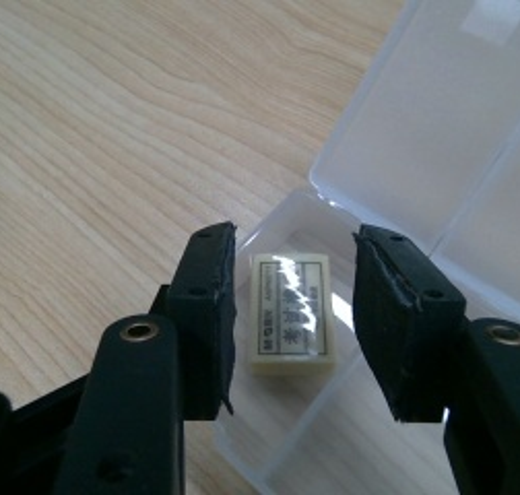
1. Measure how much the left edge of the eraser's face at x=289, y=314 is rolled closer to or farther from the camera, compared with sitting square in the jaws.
2 deg farther.
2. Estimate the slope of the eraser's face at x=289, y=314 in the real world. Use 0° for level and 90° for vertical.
2 deg.
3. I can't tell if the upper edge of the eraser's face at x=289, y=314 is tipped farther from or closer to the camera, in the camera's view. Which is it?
Farther.
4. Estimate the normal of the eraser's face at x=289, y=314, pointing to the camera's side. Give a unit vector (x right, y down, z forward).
x=-0.02, y=-0.50, z=-0.87
